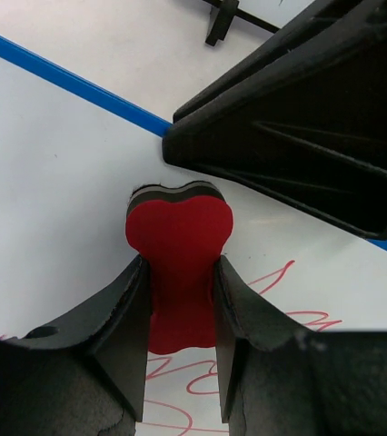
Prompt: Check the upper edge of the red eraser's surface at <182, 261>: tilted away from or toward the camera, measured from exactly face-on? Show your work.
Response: Normal (right, down, forward): [0.08, 0.38, -0.92]
Result: Toward

